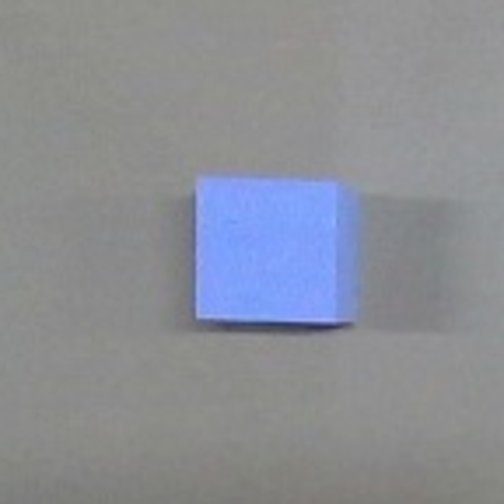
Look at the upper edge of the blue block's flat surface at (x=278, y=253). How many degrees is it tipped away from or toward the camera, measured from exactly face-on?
1 degree away
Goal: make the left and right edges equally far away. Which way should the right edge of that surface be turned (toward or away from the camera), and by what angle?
turn it 10 degrees away from the camera
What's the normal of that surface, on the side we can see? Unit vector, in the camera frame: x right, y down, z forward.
x=-0.20, y=-0.01, z=-0.98
